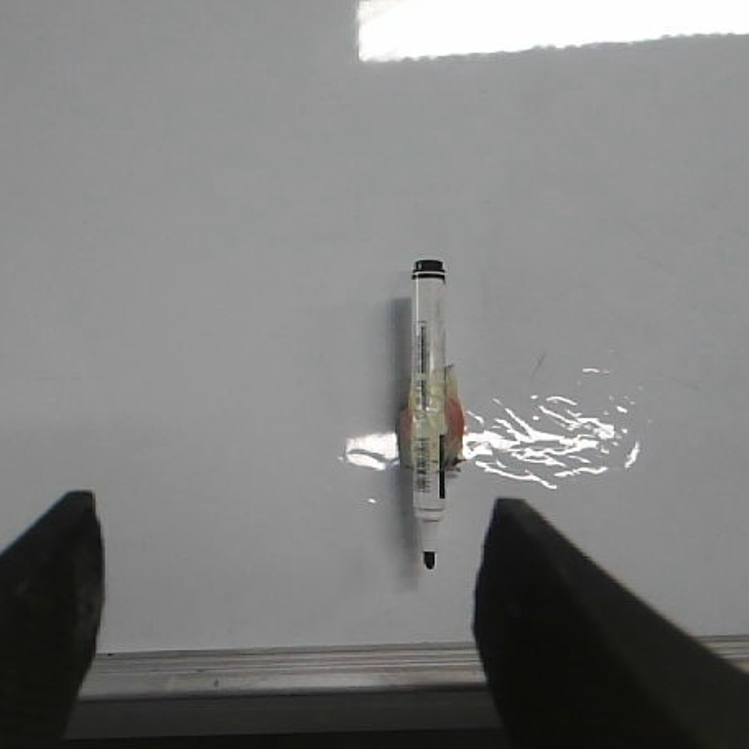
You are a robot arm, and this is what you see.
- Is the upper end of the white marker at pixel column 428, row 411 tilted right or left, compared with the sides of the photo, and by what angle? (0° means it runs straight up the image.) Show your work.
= Ends: upper column 429, row 260; lower column 427, row 568
Result: 0 degrees.
